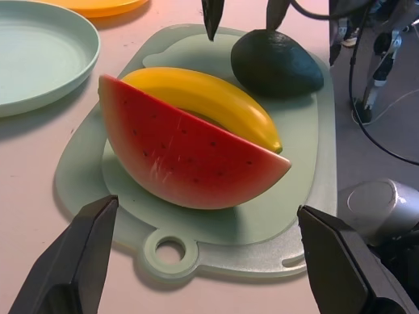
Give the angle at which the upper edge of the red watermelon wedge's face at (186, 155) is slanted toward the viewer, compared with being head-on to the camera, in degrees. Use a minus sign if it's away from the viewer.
14
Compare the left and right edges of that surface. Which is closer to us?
The right edge.
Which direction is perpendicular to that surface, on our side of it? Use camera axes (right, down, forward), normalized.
x=-0.29, y=0.23, z=-0.93
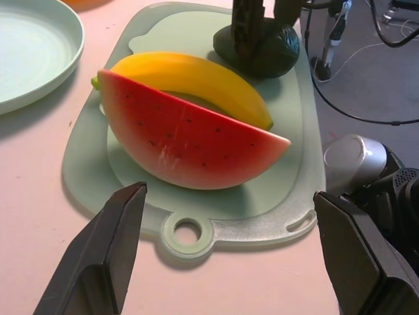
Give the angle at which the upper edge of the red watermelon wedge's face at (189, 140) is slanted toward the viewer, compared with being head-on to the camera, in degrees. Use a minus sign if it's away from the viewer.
19
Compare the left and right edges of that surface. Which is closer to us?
The right edge.
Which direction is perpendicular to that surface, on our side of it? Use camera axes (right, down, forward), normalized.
x=-0.19, y=0.36, z=-0.91
